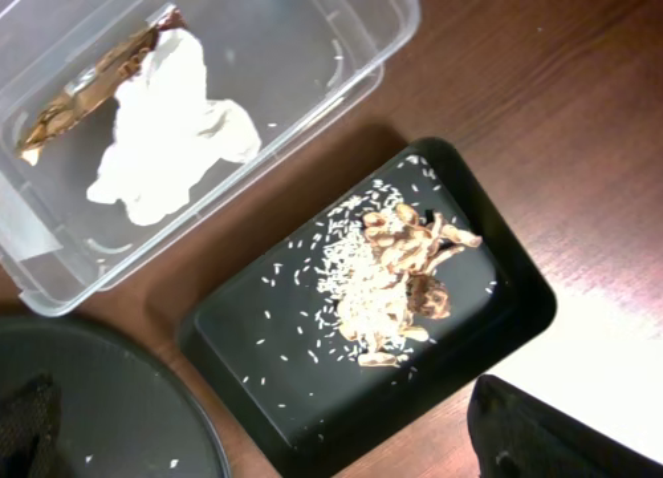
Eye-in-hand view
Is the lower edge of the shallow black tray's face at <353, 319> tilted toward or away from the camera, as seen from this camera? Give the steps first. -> Normal (right, down, forward): x=0.11, y=0.09, z=-0.99
Result: away
